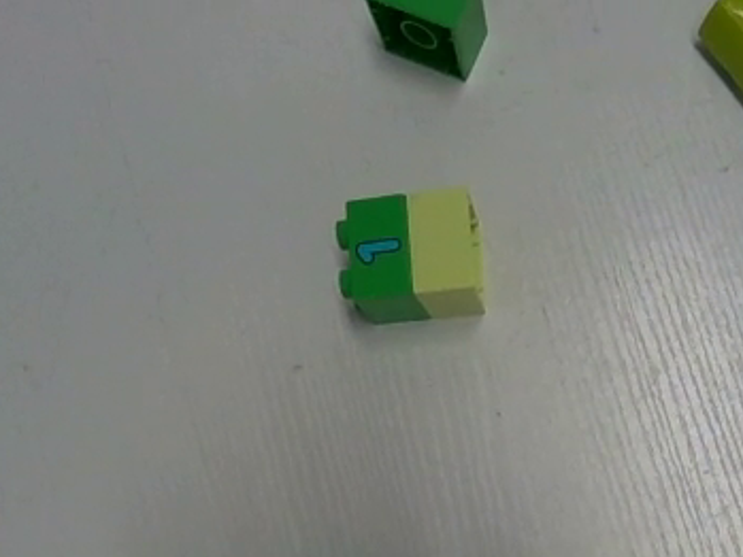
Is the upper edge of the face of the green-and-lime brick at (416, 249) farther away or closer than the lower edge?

Farther away

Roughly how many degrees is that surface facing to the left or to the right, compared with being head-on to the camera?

Left by 12 degrees

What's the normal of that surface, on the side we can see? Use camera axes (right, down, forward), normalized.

(-0.24, -0.29, -0.93)

